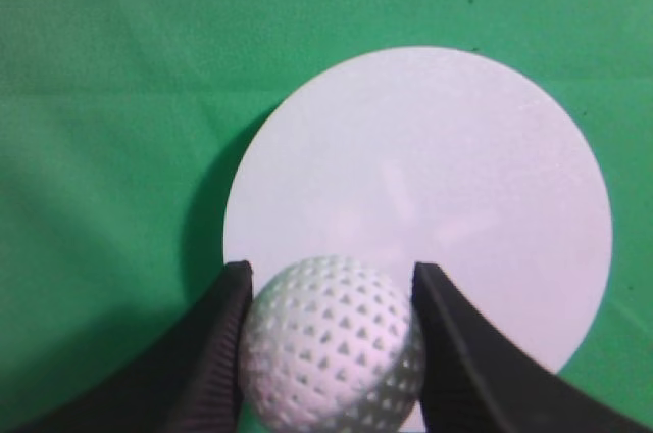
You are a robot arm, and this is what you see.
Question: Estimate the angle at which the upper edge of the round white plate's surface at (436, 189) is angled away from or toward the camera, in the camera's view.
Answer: 6° toward the camera

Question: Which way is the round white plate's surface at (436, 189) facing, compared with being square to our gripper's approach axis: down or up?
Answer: up

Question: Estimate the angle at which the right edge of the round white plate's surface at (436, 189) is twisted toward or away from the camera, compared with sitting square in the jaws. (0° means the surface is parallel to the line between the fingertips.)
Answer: 2° toward the camera

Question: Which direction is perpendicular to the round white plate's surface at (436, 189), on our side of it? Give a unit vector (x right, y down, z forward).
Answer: x=-0.05, y=0.16, z=-0.99

